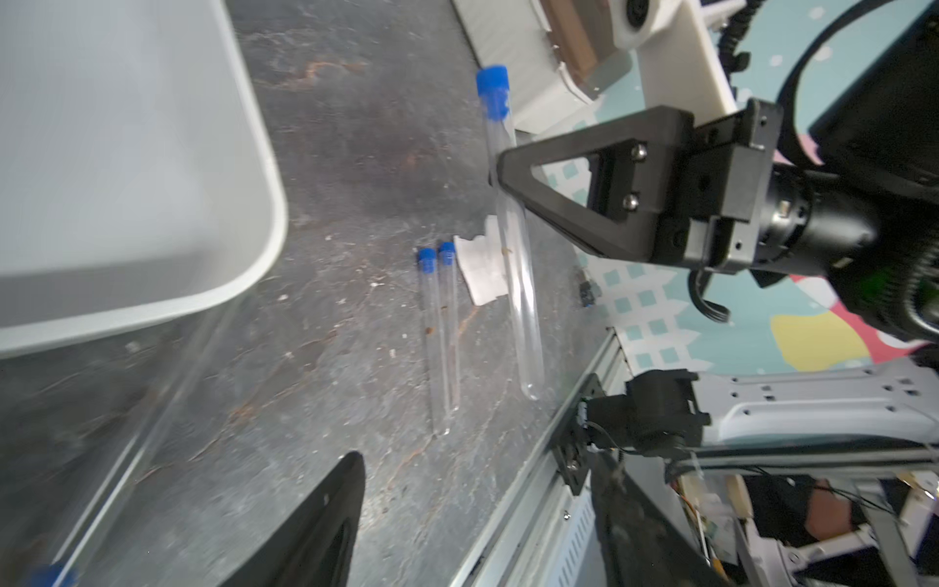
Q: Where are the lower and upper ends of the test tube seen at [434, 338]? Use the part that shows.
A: [443, 434] and [426, 247]
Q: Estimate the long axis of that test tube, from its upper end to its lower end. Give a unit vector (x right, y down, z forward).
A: (0.13, 0.94, -0.32)
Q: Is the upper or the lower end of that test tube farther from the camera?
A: upper
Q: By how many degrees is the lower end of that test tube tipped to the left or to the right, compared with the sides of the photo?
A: right by 5 degrees
